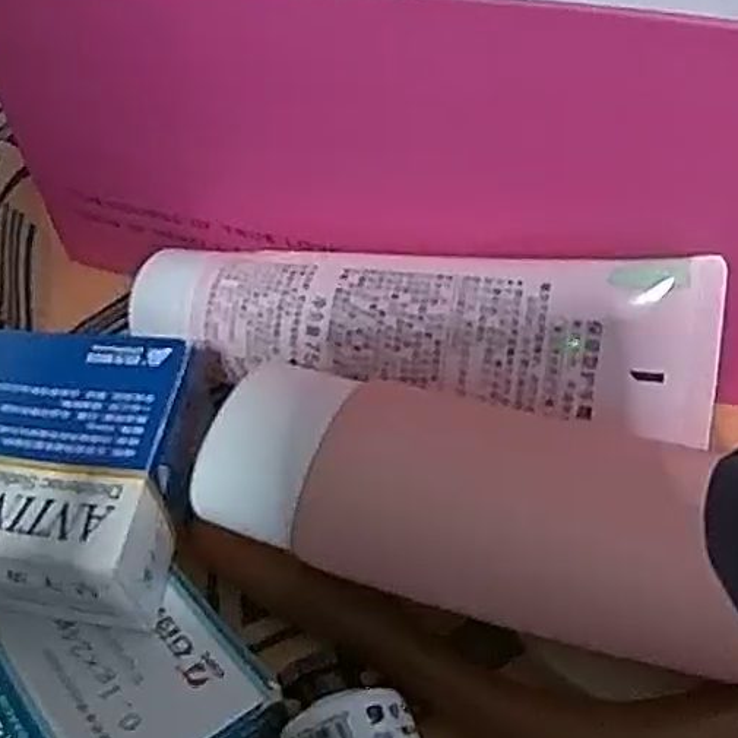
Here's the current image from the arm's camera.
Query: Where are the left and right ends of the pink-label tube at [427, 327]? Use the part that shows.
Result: [133, 288] and [720, 356]
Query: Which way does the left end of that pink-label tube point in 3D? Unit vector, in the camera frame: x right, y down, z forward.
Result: x=-0.93, y=-0.13, z=0.33
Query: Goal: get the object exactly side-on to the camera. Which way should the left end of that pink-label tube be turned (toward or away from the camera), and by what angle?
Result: turn it toward the camera by 18 degrees
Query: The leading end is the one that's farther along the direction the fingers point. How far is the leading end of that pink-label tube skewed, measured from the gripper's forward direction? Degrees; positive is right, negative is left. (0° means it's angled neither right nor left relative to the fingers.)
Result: -66
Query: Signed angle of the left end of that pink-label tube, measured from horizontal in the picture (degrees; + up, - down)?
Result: 7
